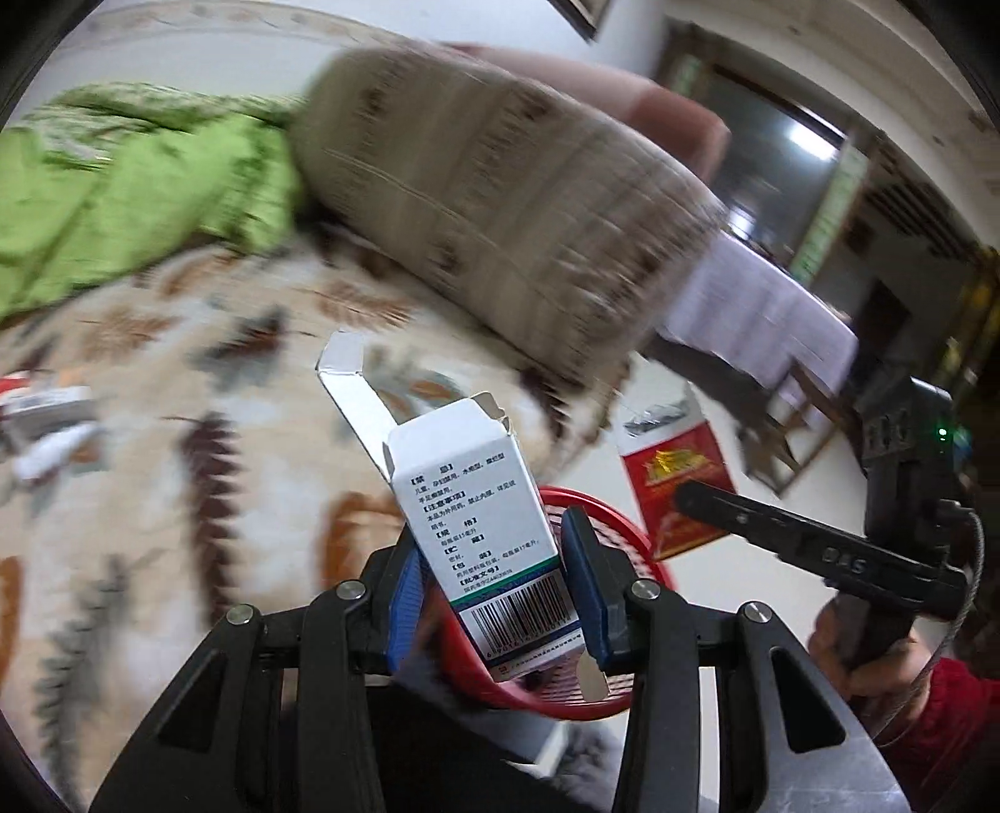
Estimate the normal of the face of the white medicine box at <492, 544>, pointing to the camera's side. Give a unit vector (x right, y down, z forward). x=0.21, y=-0.05, z=-0.98
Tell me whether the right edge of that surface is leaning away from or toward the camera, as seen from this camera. away
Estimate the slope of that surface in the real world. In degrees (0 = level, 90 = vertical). 48°
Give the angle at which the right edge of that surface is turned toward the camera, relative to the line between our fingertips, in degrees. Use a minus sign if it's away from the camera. -11
